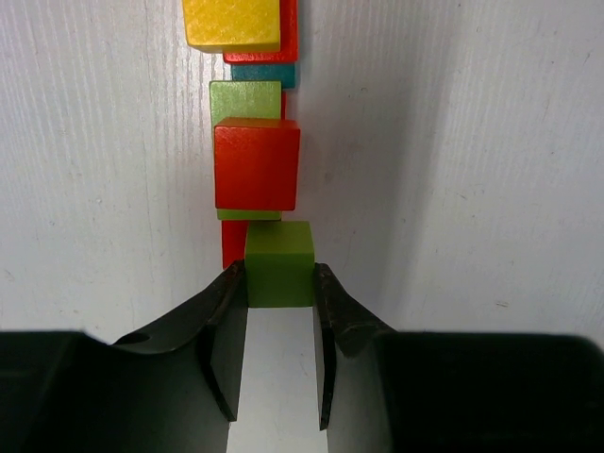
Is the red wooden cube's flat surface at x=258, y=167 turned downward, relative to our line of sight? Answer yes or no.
Yes.

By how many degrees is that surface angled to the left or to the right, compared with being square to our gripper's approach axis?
To the right by 4 degrees.

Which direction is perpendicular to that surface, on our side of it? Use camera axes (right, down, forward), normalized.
x=0.08, y=0.38, z=-0.92

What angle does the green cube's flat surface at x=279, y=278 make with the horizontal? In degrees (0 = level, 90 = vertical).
3 degrees.

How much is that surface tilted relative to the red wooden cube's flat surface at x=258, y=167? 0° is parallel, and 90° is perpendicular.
3 degrees.

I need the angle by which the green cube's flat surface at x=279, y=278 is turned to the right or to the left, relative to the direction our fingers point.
To the right by 2 degrees.

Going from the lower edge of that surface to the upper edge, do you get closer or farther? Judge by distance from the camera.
Closer.

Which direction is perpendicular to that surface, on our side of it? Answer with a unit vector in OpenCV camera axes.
x=0.05, y=0.42, z=-0.91

